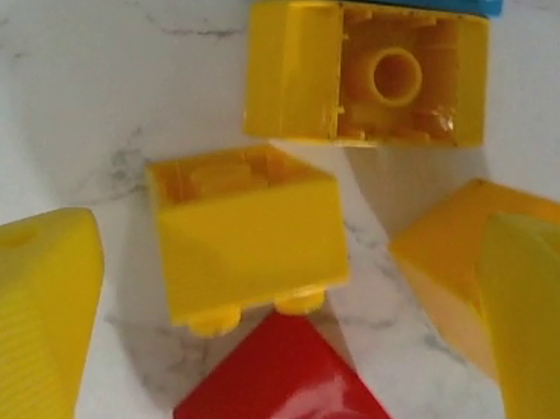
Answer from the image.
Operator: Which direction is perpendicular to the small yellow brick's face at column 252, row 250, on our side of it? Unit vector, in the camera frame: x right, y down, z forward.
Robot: [0.25, 0.20, -0.95]
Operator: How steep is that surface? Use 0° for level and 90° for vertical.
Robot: 1°.
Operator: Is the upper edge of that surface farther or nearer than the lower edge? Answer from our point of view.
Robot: Nearer.
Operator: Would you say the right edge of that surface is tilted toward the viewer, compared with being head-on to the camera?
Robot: No.
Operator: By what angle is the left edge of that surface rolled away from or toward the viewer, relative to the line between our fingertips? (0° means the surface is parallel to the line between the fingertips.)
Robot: 16° toward.
